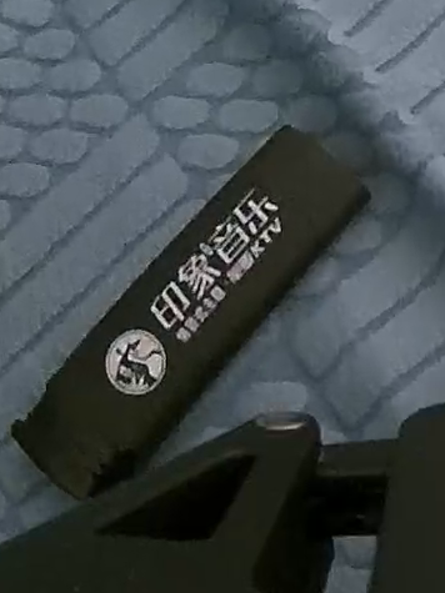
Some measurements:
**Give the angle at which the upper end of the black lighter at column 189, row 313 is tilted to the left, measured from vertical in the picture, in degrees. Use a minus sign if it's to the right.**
-40

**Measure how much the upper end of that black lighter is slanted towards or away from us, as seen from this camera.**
7 degrees away.

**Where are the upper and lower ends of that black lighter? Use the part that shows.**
column 336, row 147 and column 55, row 485

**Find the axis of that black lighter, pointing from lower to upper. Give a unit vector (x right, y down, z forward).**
(0.66, -0.74, 0.15)

